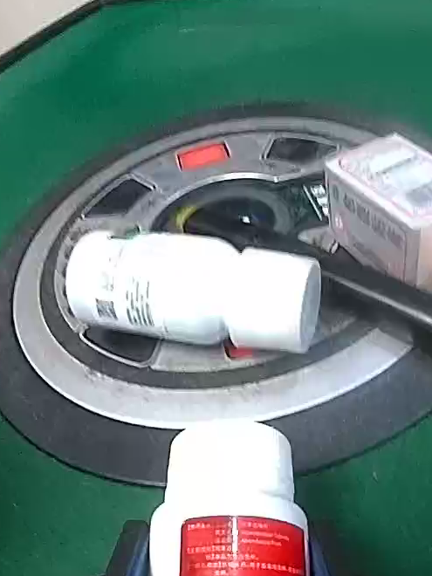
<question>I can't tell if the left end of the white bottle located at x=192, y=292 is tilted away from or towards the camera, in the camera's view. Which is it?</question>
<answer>away</answer>
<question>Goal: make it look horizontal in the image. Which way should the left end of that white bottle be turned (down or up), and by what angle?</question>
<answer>turn it down by 8 deg</answer>
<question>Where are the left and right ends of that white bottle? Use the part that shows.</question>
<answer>x=63, y=276 and x=320, y=311</answer>
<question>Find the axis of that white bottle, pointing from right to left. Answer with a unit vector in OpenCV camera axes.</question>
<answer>(-0.94, -0.13, 0.32)</answer>
